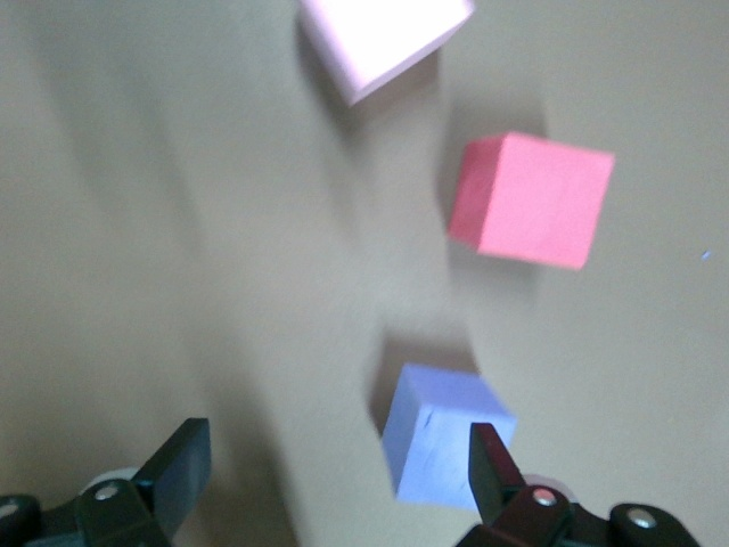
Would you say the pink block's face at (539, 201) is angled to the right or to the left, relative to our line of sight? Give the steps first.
Normal (right, down, forward): x=0.08, y=0.21, z=-0.97
Result: Right
